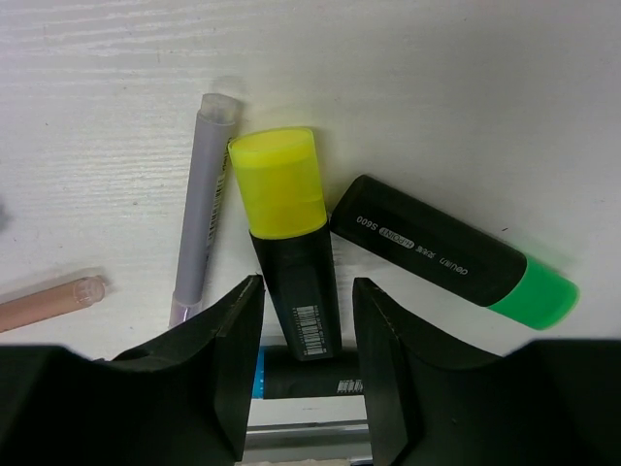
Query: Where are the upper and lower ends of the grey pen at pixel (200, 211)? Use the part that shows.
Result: (218, 94) and (183, 327)
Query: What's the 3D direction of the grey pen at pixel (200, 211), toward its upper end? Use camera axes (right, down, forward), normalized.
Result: (0.28, -0.78, -0.55)
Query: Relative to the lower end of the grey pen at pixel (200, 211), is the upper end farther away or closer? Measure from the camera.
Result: closer
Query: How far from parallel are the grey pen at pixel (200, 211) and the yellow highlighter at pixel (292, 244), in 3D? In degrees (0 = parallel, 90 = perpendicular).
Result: 25°
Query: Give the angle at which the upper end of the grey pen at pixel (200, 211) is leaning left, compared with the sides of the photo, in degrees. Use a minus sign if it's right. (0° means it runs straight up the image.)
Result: -8
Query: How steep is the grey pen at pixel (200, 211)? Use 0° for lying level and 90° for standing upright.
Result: 1°
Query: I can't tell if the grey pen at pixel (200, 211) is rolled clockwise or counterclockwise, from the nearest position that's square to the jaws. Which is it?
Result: clockwise
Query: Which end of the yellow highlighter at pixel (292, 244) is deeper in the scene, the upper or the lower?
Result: the lower end
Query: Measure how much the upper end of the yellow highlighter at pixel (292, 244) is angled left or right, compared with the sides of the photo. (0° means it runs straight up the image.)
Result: 12° left
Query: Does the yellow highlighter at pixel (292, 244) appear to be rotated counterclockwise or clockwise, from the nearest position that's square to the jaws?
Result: counterclockwise
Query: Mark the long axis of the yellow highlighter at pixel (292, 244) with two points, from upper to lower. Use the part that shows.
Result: (267, 130) and (318, 359)
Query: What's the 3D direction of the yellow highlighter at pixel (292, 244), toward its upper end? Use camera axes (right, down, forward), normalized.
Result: (-0.15, -0.81, -0.57)
